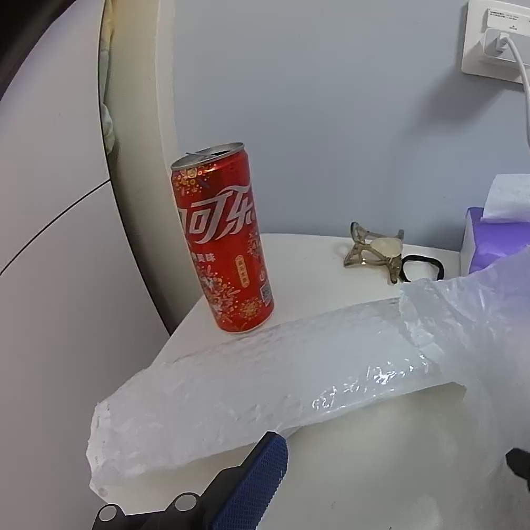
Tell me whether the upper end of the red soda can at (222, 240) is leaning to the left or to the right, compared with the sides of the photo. left
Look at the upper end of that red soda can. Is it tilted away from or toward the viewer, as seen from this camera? toward
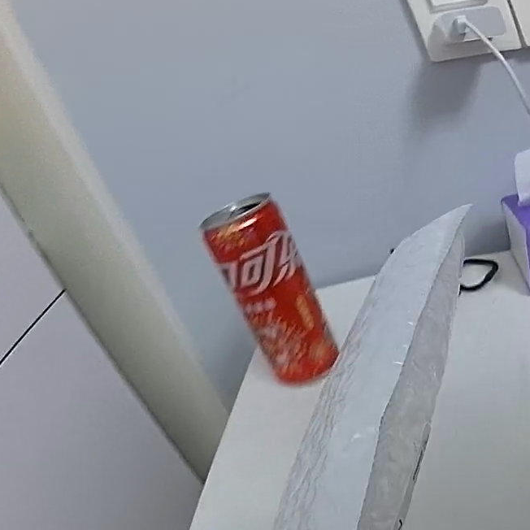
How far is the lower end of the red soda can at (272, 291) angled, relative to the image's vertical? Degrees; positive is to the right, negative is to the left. 25
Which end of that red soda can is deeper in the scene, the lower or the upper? lower
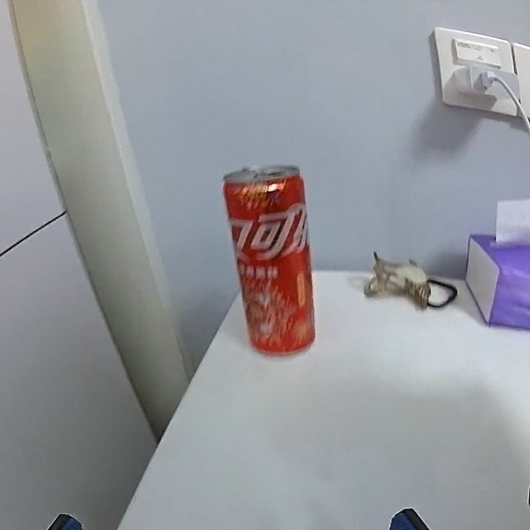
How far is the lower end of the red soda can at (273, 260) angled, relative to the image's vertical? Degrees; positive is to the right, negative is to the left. 8
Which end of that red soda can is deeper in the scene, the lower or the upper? lower
